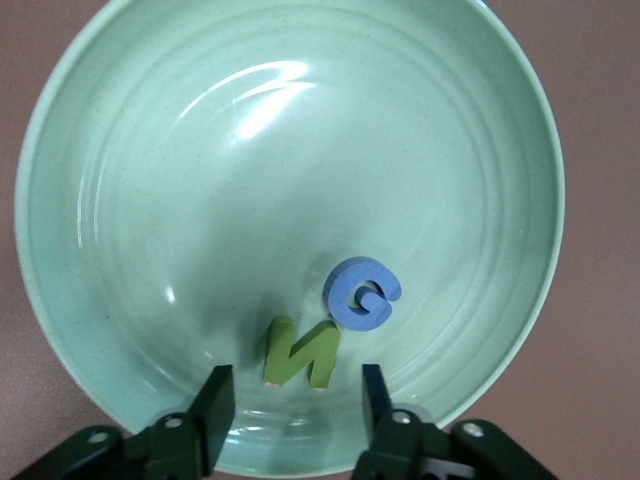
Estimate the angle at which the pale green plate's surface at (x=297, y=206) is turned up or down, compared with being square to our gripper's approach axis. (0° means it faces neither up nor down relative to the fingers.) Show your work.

Normal (right, down, forward): x=0.18, y=0.21, z=-0.96
Fingers: x=0.00, y=-0.11, z=0.99
Result: 6° down

